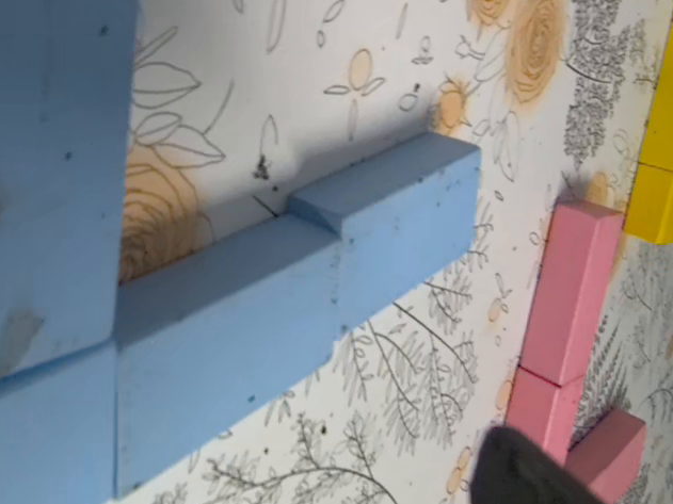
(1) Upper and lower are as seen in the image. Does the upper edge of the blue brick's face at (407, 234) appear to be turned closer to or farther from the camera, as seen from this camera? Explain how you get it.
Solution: Normal (right, down, forward): [0.79, 0.31, -0.52]
Result: Closer.
